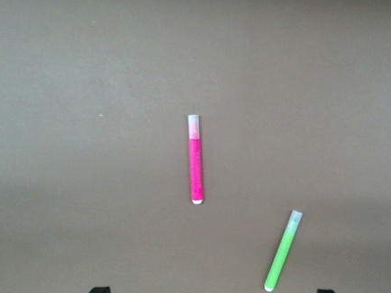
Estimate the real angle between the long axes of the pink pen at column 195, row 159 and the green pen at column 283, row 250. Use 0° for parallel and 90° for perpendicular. 22°
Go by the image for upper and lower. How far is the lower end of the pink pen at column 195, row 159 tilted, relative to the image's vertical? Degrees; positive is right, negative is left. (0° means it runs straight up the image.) 2
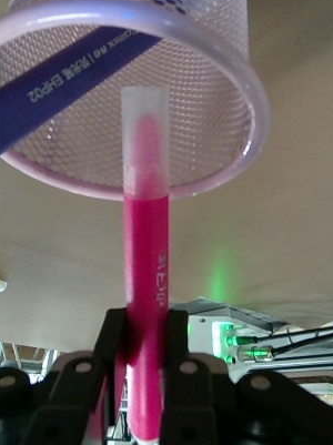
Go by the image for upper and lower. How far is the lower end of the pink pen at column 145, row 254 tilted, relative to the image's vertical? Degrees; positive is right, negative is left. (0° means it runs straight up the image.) 0
